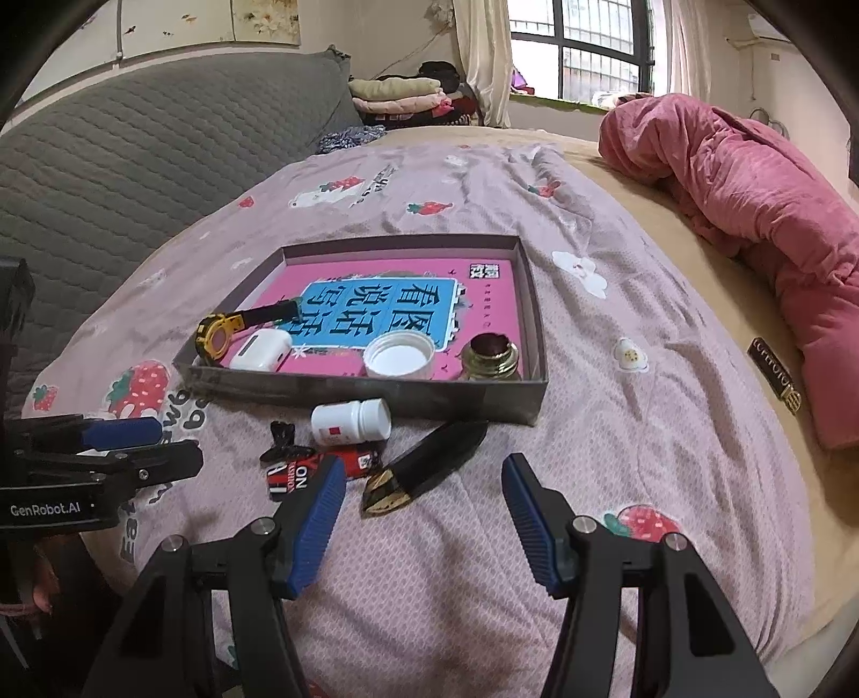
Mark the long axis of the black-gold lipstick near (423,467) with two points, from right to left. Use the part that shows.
(485,421) and (359,511)
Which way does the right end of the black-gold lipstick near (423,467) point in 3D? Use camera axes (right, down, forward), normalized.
(0.80, -0.56, 0.20)
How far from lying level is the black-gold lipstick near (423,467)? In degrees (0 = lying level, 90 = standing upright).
13°
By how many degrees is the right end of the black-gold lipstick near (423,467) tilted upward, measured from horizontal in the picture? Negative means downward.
36
